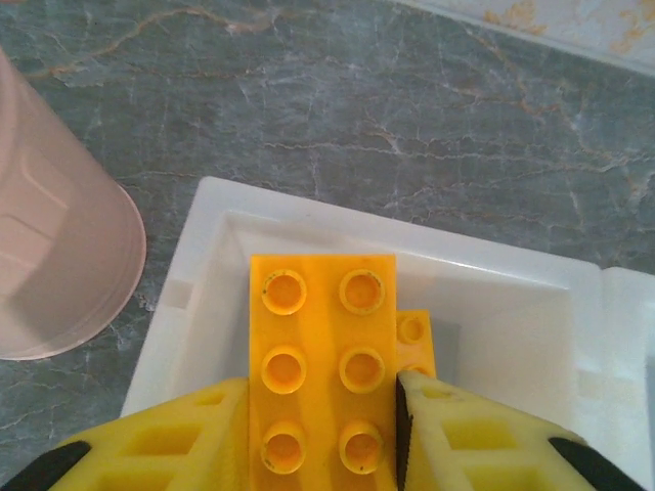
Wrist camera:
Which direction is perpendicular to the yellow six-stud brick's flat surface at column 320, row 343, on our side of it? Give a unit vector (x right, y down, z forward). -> x=0.02, y=-0.13, z=-0.99
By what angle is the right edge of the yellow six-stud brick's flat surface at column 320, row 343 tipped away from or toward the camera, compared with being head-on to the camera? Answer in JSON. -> {"direction": "none", "degrees": 0}
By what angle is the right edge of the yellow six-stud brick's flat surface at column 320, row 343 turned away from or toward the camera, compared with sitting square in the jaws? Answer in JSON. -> {"direction": "away", "degrees": 2}
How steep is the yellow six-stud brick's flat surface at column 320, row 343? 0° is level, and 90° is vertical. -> 11°
